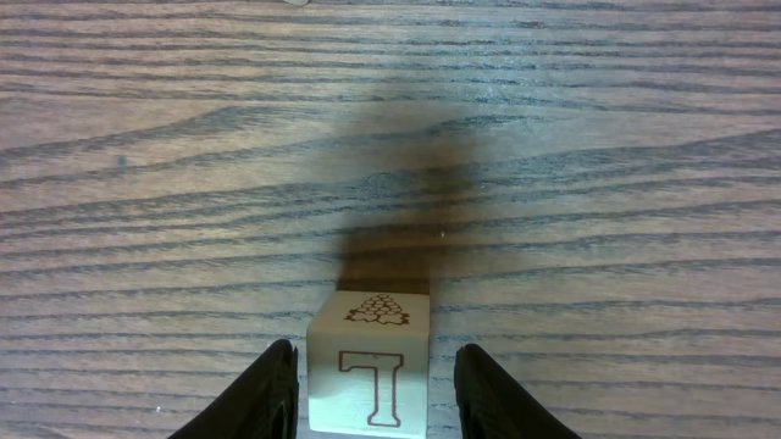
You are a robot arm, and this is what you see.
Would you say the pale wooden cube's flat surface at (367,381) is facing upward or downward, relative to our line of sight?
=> Downward
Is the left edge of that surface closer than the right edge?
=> No
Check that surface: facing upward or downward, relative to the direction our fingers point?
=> Upward
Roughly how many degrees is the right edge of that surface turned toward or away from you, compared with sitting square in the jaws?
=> 5° toward me
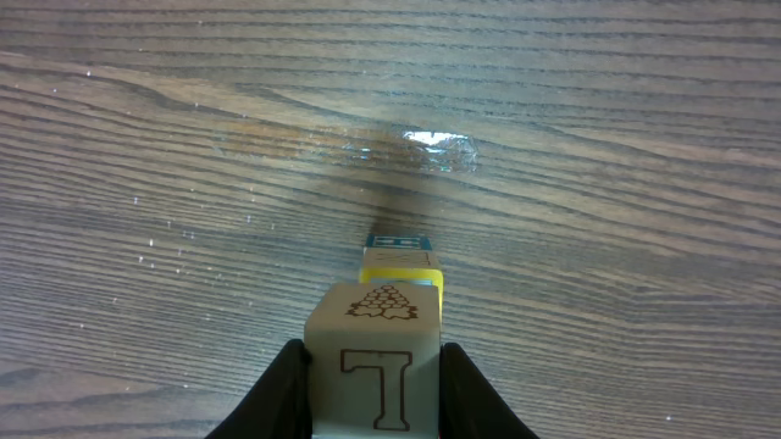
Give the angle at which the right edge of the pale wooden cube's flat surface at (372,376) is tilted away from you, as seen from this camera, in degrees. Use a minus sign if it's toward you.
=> -6
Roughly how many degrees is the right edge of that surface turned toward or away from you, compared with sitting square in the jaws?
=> 4° toward me
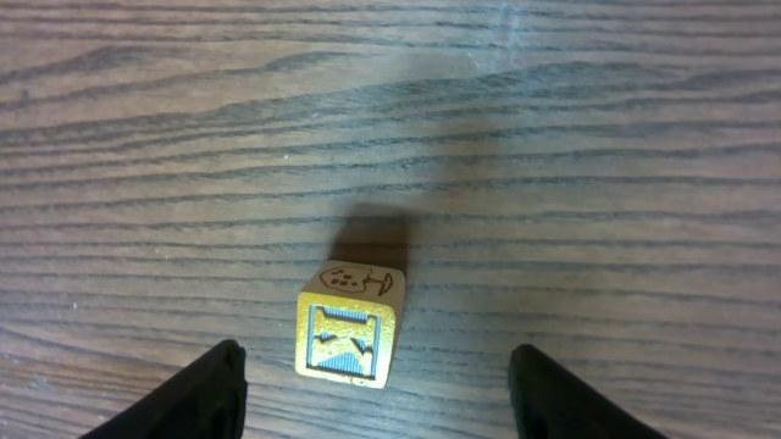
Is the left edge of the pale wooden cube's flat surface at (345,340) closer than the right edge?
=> No
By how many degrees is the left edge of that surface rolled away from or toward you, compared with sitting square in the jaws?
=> 8° away from me
